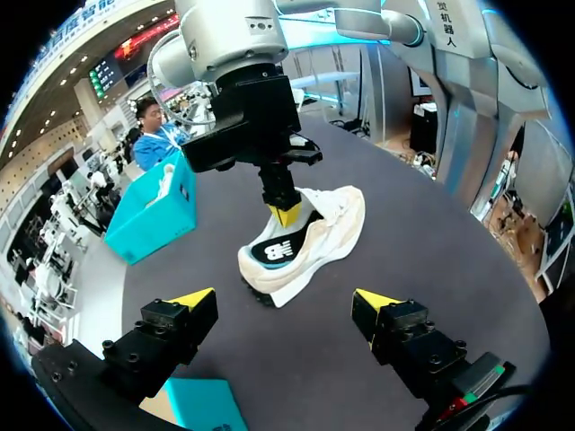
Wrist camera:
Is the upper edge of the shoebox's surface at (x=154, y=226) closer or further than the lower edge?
closer
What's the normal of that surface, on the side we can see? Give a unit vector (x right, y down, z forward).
[0.42, 0.61, -0.67]
